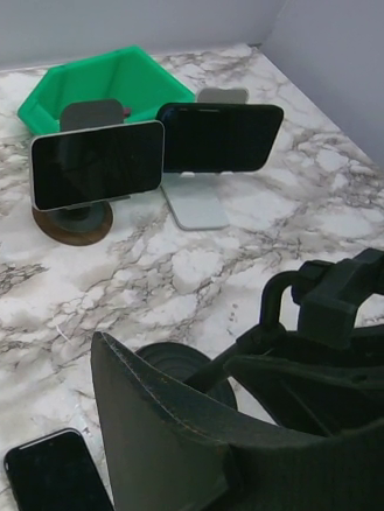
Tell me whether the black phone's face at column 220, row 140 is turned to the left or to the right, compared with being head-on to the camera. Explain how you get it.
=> Normal (right, down, forward): (0.44, 0.52, -0.73)
Result: Right.
